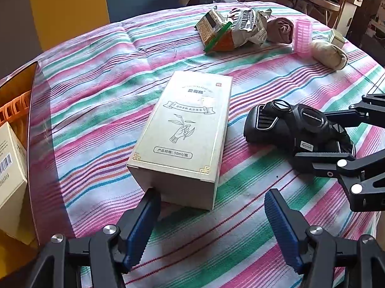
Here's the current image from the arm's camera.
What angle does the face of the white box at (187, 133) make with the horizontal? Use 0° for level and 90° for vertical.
1°

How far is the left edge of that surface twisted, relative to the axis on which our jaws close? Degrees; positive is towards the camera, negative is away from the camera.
2

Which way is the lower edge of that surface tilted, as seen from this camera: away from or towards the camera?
towards the camera

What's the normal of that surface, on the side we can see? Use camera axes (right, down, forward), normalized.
(-0.03, -0.59, -0.81)

